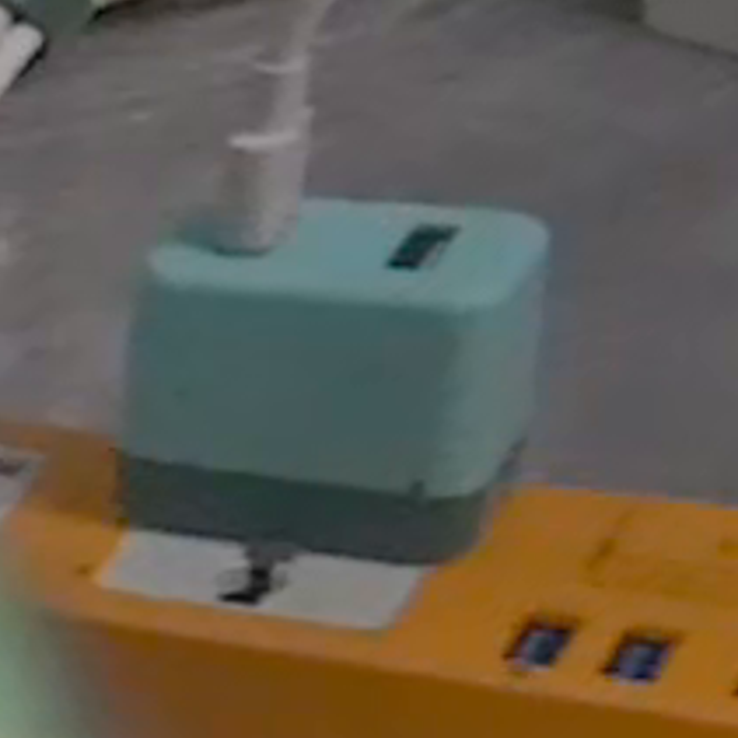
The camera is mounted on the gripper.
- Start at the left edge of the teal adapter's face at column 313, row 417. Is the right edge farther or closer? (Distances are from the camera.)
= closer
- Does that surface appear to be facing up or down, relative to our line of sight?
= down
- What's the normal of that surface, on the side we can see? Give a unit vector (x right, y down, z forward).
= x=-0.29, y=0.46, z=-0.84
